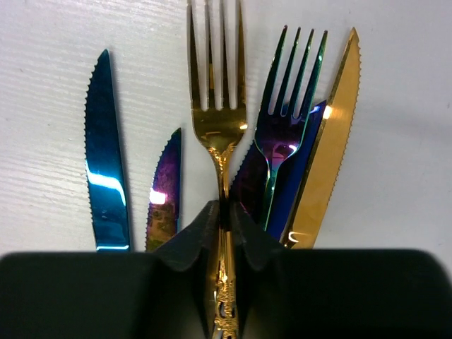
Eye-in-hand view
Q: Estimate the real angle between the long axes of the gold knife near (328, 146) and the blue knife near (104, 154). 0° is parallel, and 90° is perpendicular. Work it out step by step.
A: Ends: lower (297, 251); upper (362, 28)
Axis, upper to lower (right, down, forward): x=-0.17, y=0.94, z=0.31
Other ends: upper (96, 49); lower (112, 253)
Other axis, lower to upper: x=0.06, y=-0.95, z=-0.32
Result: 7°
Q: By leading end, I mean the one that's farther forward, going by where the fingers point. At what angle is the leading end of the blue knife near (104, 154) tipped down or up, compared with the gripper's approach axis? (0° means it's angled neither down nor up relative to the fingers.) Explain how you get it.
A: Ends: upper (96, 49); lower (112, 253)
Axis, lower to upper (right, down, forward): x=0.06, y=-0.95, z=-0.32
Fingers: x=0.00, y=-0.76, z=0.65
Result: up by 59°
